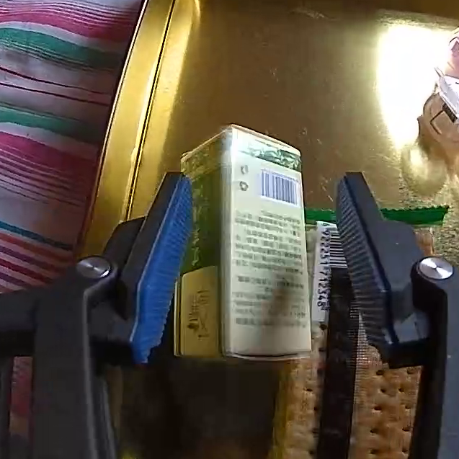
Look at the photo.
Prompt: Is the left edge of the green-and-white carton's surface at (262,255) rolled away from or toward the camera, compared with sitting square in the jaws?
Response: Toward the camera.

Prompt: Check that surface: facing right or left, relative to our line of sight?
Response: Right.

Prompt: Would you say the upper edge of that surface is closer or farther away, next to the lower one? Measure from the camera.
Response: Farther away.

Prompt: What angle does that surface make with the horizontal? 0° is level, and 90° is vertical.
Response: 28 degrees.

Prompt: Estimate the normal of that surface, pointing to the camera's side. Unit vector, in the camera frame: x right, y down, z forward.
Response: (0.49, -0.27, -0.83)

